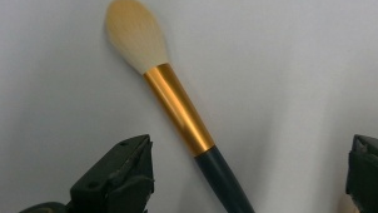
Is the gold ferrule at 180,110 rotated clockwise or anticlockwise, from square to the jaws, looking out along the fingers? Anticlockwise
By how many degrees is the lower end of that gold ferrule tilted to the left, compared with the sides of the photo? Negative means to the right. -30
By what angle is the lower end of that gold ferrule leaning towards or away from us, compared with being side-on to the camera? Towards by 5°
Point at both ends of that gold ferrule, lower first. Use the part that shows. 204,151 and 155,66
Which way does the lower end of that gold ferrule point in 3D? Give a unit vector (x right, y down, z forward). (0.49, 0.87, -0.08)
